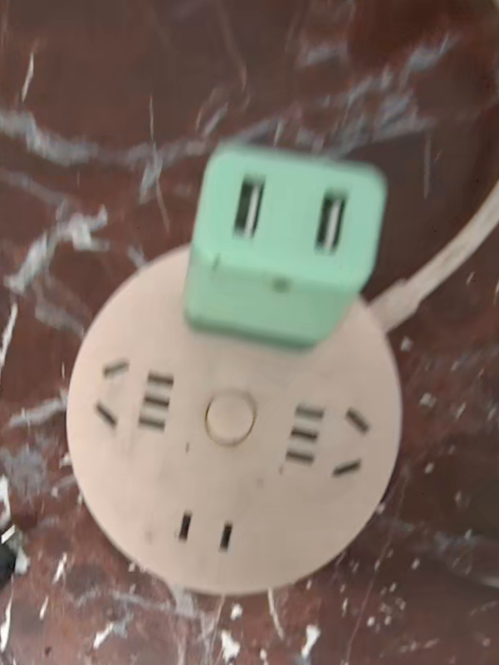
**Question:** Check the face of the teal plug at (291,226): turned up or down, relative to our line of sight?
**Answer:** up

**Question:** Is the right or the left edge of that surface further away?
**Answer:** right

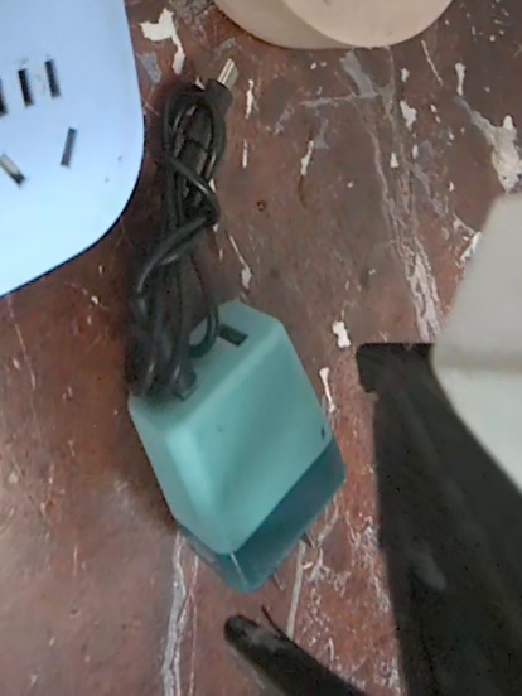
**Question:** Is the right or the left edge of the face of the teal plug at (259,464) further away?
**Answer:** right

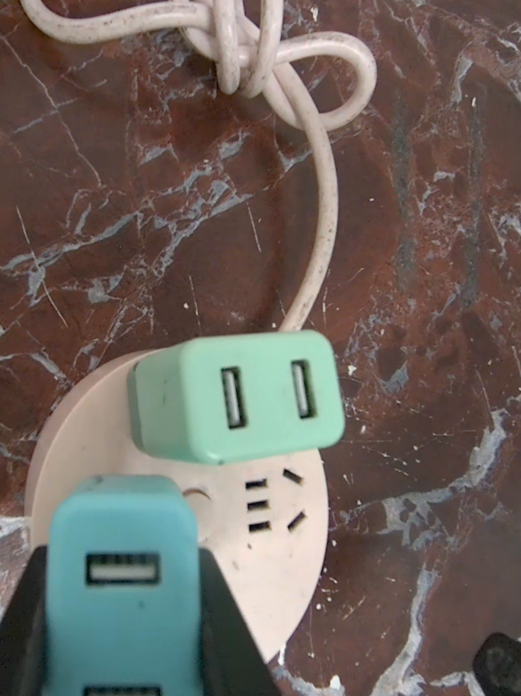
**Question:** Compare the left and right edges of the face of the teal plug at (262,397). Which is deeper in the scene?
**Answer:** right

